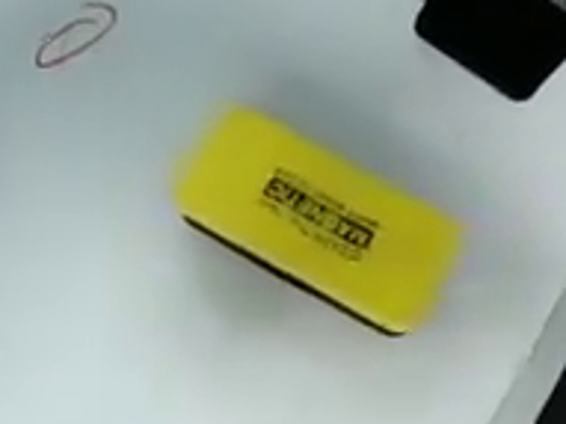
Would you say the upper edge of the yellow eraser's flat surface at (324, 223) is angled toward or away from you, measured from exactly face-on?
Away.
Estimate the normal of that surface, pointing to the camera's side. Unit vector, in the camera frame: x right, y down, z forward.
[0.04, -0.30, -0.95]
